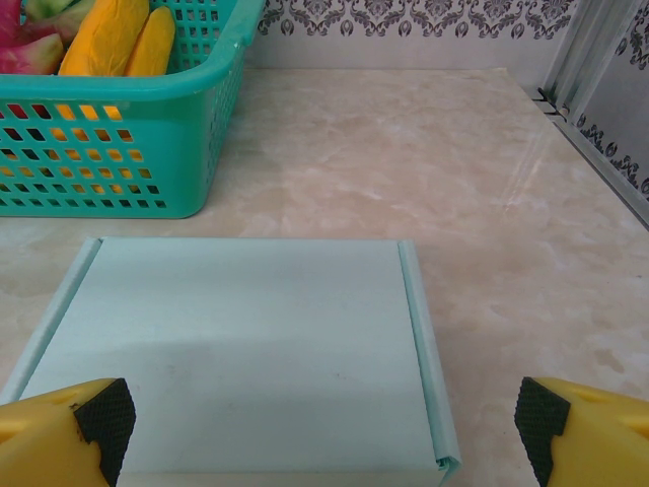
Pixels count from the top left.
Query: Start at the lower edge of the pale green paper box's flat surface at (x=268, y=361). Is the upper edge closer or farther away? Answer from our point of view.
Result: Farther away
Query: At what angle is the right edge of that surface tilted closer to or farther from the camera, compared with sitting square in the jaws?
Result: Farther by 1°
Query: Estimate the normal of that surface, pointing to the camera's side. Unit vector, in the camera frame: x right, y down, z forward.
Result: x=0.01, y=-0.69, z=-0.72
